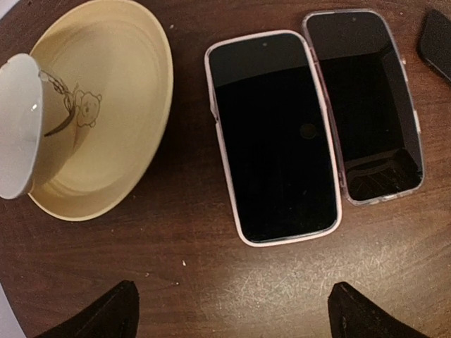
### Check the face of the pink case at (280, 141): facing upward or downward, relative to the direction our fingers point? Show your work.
Normal (right, down, forward): x=-0.15, y=0.04, z=-0.99
Fingers: x=0.03, y=-0.38, z=0.92
Result: Up.

